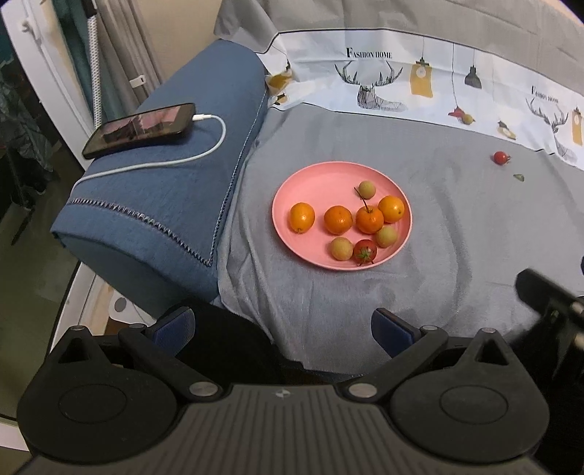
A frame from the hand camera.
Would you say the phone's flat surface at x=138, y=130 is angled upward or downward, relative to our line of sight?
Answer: upward
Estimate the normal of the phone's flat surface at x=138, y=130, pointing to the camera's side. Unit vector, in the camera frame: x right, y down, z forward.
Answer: (0.01, -0.53, -0.85)
